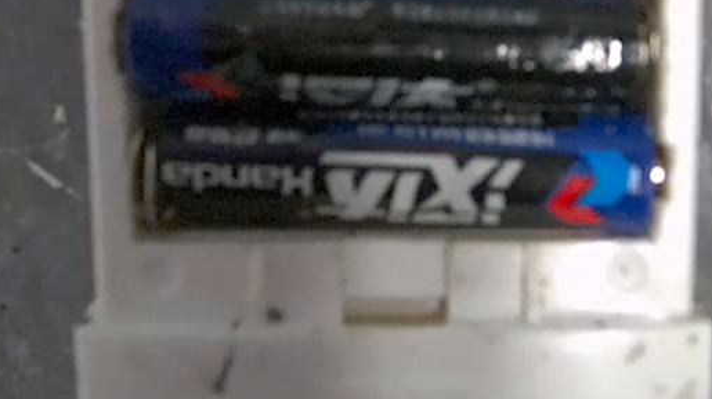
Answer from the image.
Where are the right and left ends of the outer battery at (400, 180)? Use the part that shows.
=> (662, 181) and (139, 179)
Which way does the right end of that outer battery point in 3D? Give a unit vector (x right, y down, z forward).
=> x=1.00, y=0.01, z=-0.09
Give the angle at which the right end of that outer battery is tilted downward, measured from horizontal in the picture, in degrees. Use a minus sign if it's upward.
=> 0
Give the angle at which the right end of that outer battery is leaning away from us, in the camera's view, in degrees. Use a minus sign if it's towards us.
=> -2
